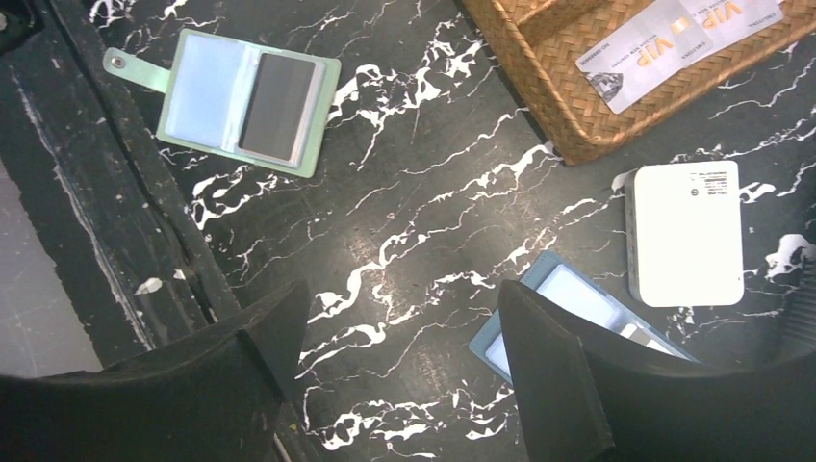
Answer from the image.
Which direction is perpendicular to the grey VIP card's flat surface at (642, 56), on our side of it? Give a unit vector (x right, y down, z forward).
[-0.17, 0.00, -0.98]
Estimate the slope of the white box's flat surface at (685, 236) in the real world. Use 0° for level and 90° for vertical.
1 degree
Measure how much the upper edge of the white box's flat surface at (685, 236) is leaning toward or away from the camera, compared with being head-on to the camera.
1 degree toward the camera
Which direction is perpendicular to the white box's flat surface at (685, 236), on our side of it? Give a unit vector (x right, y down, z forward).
[-0.17, 0.00, -0.99]
